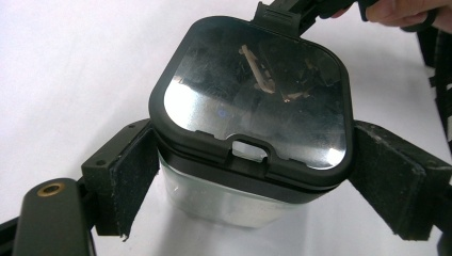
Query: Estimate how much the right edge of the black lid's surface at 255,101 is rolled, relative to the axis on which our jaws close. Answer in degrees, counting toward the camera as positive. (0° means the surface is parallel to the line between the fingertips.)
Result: -7
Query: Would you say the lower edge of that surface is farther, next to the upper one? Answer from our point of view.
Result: No.
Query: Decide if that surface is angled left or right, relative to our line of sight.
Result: Right.
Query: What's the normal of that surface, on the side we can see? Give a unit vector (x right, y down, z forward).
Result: [0.12, -0.47, -0.87]
